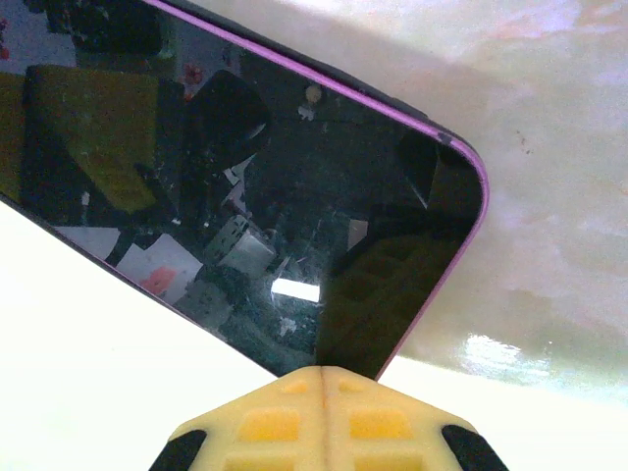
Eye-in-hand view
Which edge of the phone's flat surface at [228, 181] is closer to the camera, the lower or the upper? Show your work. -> Normal (right, down, forward): [-0.30, 0.27, -0.92]
Result: Upper
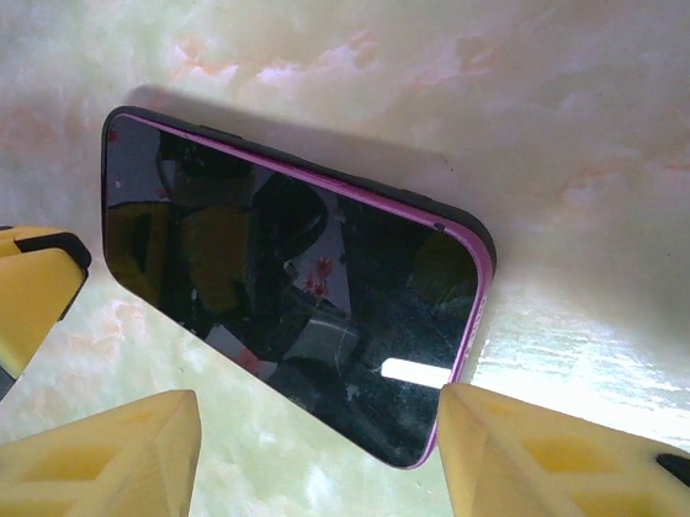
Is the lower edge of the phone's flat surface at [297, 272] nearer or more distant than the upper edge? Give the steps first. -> Normal (right, down, forward): [-0.53, 0.28, -0.80]
Result: More distant
